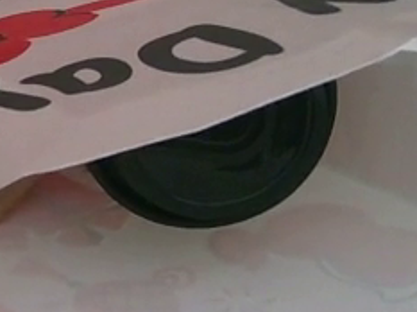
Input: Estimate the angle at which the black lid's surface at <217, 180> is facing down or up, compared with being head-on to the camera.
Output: Up by 5°.
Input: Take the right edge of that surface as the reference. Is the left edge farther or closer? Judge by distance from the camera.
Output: Closer.
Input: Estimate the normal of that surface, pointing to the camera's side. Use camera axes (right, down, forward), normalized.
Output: (0.47, -0.11, -0.88)
